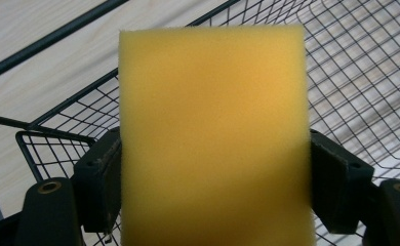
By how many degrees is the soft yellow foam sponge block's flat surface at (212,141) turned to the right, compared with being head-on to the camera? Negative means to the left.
5
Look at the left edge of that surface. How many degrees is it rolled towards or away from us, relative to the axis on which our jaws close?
1 degree away
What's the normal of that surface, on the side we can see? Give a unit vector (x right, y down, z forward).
(0.02, -0.01, -1.00)
